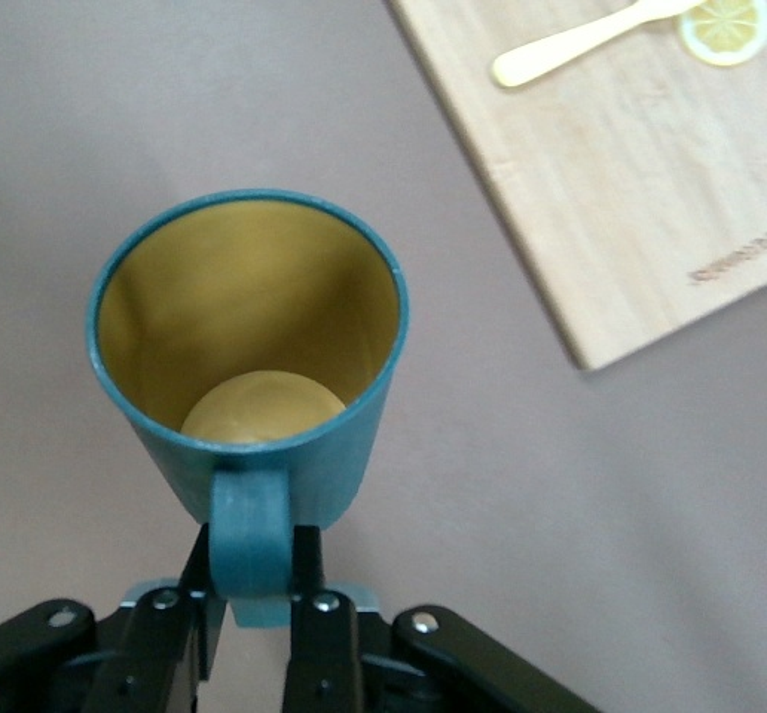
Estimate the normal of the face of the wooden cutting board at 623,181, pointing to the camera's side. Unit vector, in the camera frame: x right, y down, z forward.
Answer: [0.15, -0.03, -0.99]
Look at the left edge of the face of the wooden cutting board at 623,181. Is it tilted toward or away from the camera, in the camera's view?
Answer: Toward.
